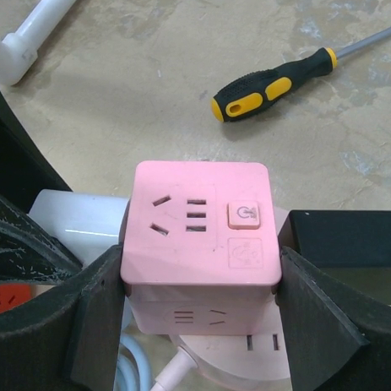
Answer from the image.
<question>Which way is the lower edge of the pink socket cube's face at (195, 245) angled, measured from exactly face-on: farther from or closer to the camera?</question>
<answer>closer</answer>
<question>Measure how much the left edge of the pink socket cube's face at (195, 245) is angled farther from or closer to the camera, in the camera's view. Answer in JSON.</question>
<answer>{"direction": "farther", "degrees": 1}</answer>
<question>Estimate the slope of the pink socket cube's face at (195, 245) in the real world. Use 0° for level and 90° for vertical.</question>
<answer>19°</answer>
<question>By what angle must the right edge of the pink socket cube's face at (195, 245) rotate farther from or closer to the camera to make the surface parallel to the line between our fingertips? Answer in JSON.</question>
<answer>{"turn": "none", "degrees": 0}</answer>
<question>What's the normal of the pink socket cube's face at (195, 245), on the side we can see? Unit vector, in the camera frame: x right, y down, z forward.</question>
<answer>x=-0.02, y=-0.54, z=-0.84</answer>
